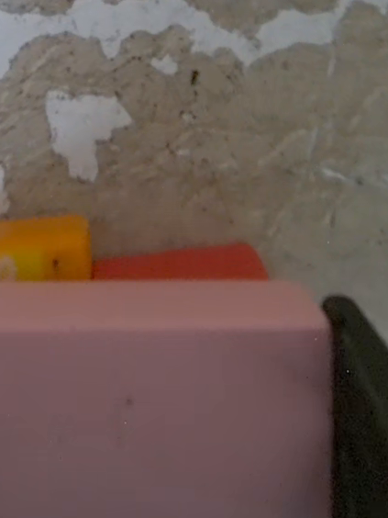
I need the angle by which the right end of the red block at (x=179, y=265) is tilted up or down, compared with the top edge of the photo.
up by 4 degrees

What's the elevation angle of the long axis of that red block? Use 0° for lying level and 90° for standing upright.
3 degrees

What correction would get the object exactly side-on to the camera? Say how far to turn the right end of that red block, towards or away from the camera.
turn it towards the camera by 1 degree

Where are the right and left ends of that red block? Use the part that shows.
(x=267, y=259) and (x=93, y=270)

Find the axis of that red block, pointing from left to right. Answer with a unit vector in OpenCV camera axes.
[1.00, -0.09, 0.04]

